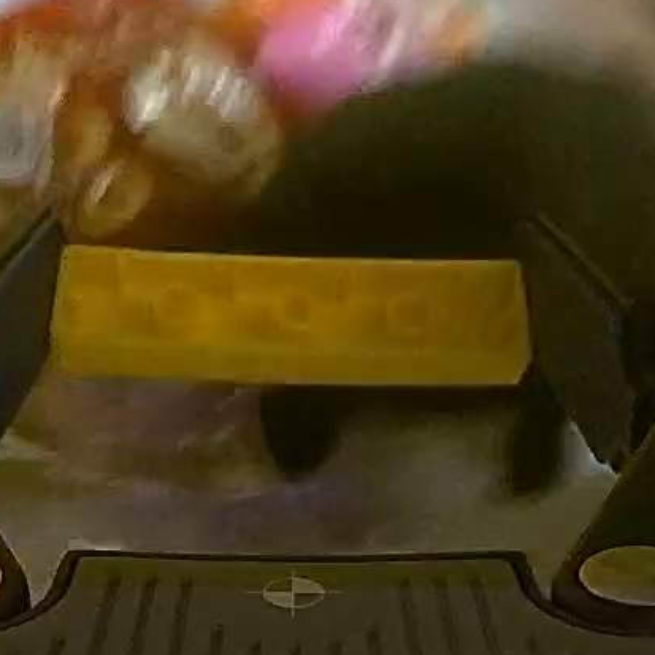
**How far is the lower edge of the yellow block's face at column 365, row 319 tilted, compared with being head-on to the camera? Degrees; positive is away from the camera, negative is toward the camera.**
-23

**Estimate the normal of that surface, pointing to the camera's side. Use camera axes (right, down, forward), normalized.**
[-0.01, -0.39, -0.92]

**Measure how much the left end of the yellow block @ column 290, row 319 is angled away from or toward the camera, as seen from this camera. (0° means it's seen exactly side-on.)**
Toward by 1°

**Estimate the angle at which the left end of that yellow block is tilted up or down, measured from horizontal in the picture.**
0°

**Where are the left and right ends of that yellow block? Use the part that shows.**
column 52, row 313 and column 529, row 316

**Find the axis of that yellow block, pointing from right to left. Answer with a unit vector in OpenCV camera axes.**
[-1.00, 0.00, -0.04]

